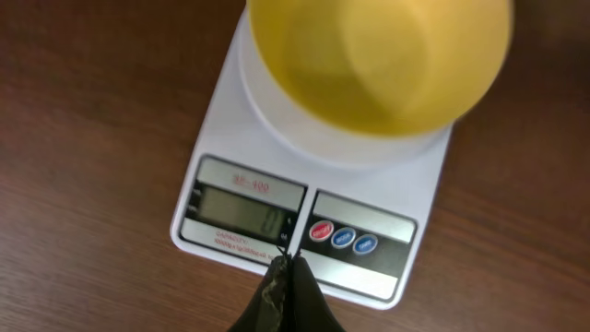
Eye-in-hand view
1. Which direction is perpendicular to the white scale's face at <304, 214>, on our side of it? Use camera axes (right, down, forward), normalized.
(0.02, 0.01, -1.00)
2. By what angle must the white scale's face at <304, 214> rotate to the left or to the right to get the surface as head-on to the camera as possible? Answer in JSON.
{"turn": "left", "degrees": 3}
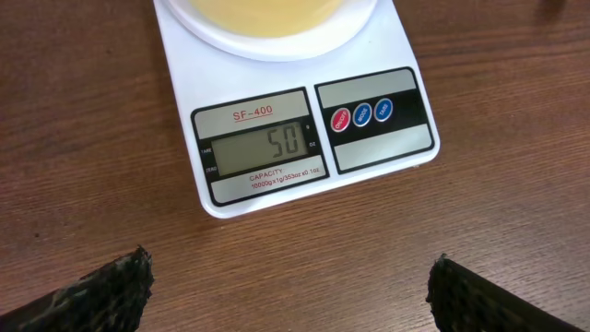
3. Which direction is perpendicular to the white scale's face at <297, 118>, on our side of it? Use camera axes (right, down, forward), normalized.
(0.17, -0.12, -0.98)
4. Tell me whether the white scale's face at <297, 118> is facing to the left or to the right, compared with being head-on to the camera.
right
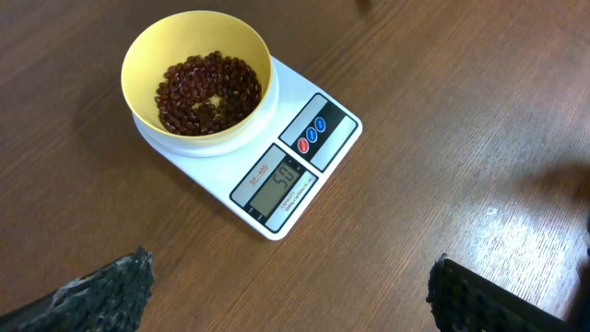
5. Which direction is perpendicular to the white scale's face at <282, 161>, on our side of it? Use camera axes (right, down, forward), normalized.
(0.15, -0.26, -0.95)
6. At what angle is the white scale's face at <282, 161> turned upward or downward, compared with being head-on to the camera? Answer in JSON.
{"direction": "up", "degrees": 16}
